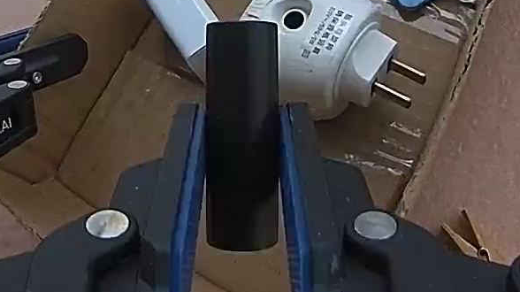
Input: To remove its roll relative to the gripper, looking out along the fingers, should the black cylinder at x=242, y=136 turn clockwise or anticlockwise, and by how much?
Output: turn it clockwise by 2 degrees
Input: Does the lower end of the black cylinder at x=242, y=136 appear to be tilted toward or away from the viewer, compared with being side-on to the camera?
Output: away
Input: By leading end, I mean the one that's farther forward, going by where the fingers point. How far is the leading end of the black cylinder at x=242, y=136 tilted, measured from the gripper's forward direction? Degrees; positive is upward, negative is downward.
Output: 68
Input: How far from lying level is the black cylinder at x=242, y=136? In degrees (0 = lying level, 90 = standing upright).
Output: 25 degrees
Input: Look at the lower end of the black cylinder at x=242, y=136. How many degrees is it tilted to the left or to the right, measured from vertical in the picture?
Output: right by 2 degrees
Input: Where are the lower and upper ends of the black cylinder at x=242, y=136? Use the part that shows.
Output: x=246, y=251 and x=239, y=21
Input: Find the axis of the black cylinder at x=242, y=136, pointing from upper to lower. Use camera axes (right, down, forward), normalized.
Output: [0.03, 0.98, 0.17]
